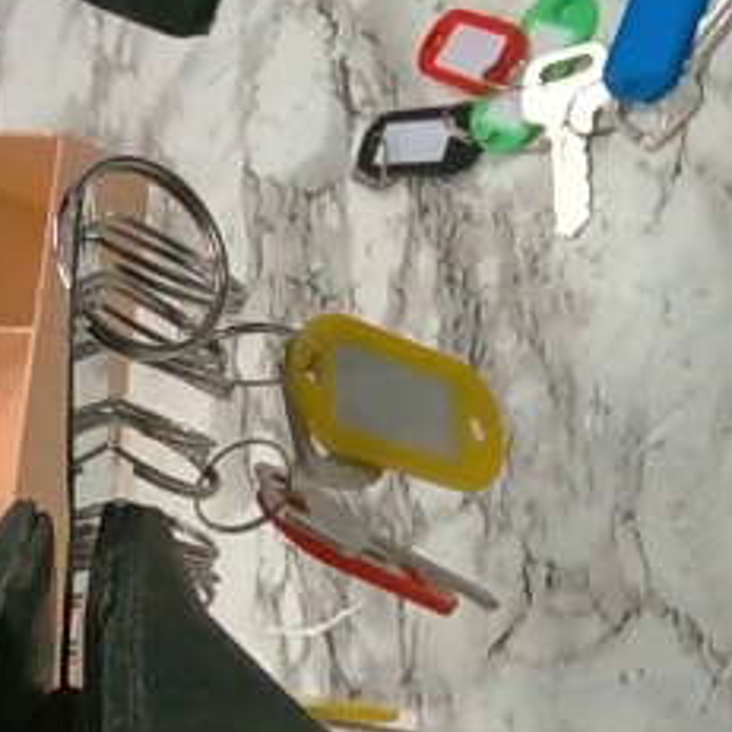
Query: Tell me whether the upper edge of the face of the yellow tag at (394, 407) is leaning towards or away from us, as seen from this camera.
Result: Away.
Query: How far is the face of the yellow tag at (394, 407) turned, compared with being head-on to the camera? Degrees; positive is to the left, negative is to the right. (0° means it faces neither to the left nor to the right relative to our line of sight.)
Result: -49
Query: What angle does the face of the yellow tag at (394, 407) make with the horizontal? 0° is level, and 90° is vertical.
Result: 90°.
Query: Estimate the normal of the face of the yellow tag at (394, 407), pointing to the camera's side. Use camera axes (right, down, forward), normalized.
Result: [0.73, -0.16, -0.67]
